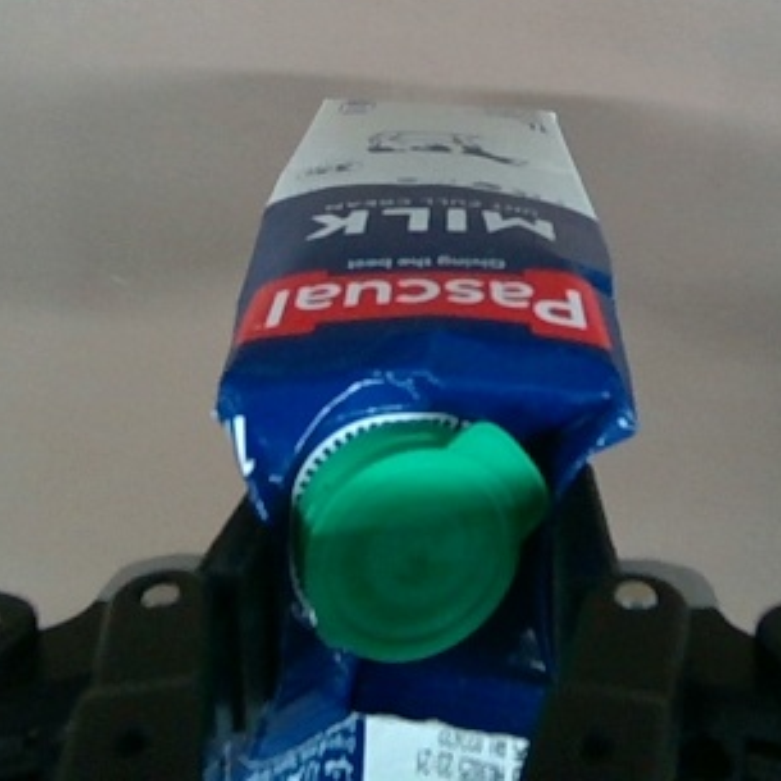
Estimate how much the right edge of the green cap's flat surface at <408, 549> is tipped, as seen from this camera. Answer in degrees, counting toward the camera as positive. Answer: -4
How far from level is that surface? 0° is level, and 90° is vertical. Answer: 10 degrees
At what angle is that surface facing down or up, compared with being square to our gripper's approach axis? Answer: down by 1 degree
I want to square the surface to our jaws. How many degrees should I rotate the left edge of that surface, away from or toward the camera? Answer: turn it away from the camera by 7 degrees
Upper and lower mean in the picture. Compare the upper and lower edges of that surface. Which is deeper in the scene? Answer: lower
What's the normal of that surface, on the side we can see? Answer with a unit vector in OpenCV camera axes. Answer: (0.03, 0.31, -0.95)
